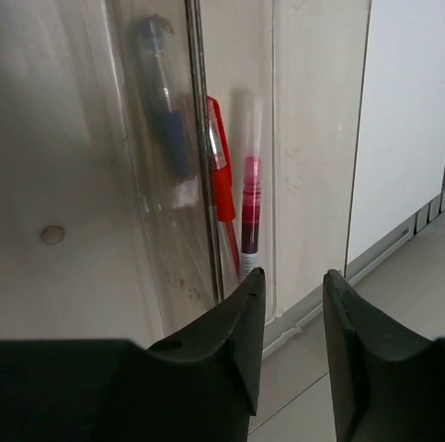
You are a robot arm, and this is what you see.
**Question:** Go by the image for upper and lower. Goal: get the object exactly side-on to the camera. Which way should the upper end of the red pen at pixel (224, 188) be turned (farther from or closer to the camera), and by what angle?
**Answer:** Turn it farther from the camera by 24°

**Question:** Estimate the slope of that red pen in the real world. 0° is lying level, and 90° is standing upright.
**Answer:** 0°

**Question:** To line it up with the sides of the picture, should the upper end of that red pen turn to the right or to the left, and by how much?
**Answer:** Turn it right by 8°

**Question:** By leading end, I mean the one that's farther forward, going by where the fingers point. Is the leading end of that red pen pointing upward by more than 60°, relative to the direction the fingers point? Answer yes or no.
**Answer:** Yes

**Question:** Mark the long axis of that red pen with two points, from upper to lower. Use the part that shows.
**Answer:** (212, 96) and (236, 275)

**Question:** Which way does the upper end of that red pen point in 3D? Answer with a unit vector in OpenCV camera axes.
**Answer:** (-0.12, -0.88, -0.47)

